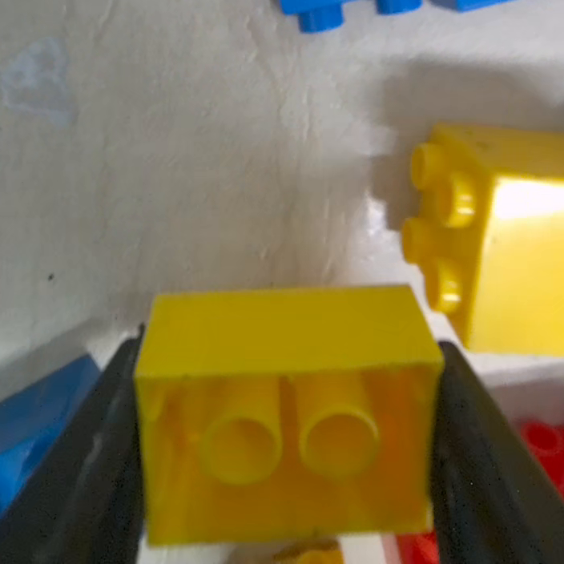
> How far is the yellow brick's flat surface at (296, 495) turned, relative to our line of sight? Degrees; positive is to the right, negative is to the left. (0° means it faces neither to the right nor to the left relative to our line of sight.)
2
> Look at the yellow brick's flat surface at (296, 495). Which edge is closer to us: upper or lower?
Upper.
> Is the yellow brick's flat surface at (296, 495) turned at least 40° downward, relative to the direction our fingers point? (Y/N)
N
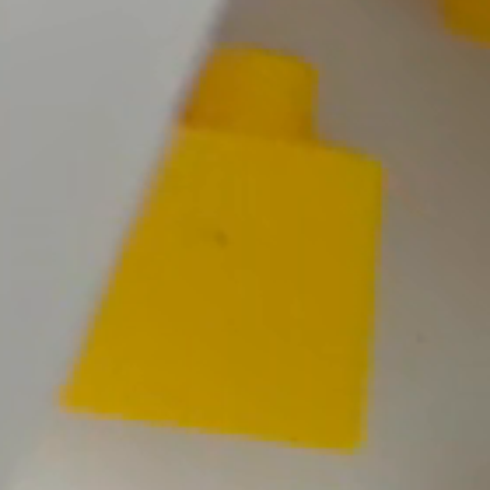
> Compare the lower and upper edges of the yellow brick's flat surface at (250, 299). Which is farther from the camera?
Lower.
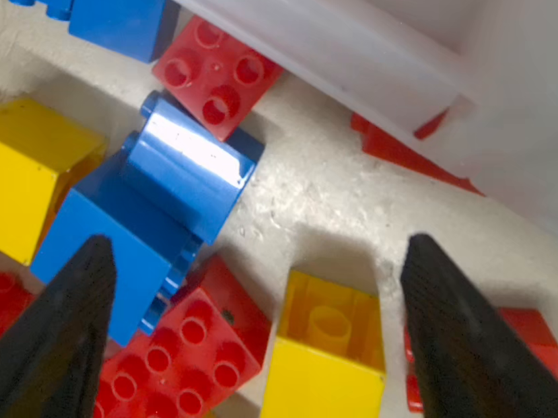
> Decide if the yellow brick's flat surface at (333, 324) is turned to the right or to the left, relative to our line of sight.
Right.
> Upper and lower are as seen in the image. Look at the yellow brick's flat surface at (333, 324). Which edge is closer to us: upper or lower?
Lower.
